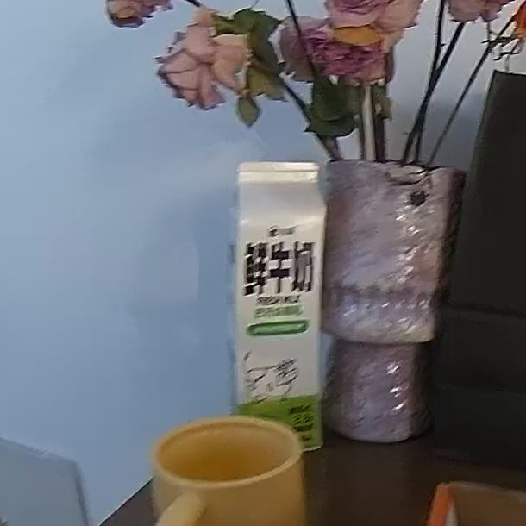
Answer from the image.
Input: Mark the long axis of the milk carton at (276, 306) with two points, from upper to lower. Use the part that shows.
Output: (287, 162) and (279, 451)
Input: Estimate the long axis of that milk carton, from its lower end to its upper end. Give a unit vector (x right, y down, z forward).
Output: [0.02, -0.99, -0.10]
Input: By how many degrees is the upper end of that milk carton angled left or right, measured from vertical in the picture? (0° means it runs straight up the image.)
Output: 2° right
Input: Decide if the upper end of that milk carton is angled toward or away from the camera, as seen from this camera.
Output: toward the camera
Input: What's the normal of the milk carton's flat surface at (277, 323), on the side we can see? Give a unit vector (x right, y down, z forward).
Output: [0.16, 0.13, -0.98]
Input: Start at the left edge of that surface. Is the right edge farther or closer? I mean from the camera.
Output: farther
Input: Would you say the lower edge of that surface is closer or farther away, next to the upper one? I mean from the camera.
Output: farther away
